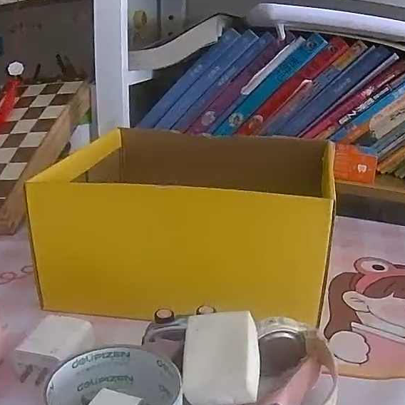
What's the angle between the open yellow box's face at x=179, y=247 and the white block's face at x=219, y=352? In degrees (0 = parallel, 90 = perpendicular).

59°.

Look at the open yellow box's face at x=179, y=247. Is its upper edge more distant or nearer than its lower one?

Nearer.

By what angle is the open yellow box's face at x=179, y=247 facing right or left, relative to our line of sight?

15° left.

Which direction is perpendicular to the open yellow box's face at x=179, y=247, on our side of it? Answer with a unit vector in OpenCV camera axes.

(-0.21, 0.33, -0.92)

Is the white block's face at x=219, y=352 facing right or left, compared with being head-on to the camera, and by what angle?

12° left.

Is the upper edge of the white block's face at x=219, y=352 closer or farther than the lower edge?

Farther.

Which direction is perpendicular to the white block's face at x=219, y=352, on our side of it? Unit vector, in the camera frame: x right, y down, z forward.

(-0.21, -0.64, -0.74)

